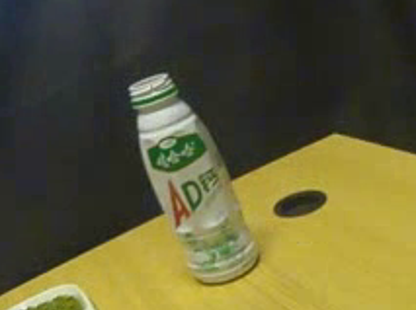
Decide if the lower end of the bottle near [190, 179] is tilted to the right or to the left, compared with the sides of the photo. right
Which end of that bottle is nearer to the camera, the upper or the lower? upper
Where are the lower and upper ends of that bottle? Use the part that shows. [234, 280] and [144, 79]
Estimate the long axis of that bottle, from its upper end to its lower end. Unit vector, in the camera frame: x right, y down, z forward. (0.34, 0.92, 0.20)
